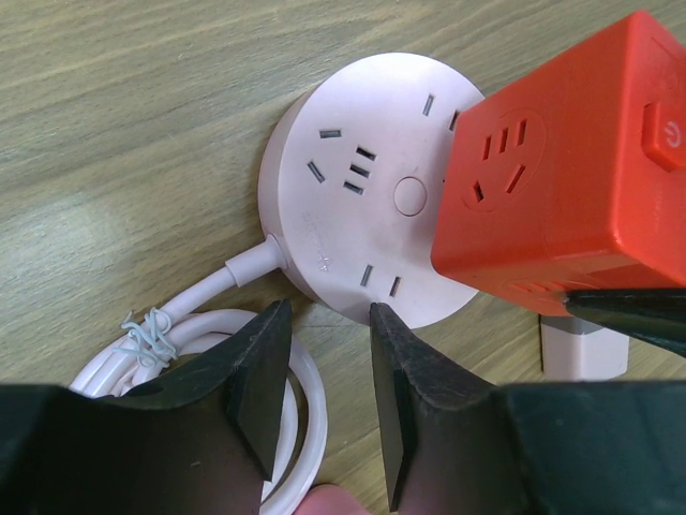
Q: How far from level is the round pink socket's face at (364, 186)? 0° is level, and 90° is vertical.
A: 2°
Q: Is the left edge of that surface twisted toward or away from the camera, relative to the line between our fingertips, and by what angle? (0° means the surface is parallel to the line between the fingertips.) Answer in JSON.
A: {"direction": "toward", "degrees": 22}
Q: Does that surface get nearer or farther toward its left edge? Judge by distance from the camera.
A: Nearer
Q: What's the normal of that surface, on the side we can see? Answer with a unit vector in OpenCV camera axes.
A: x=0.37, y=0.09, z=-0.93
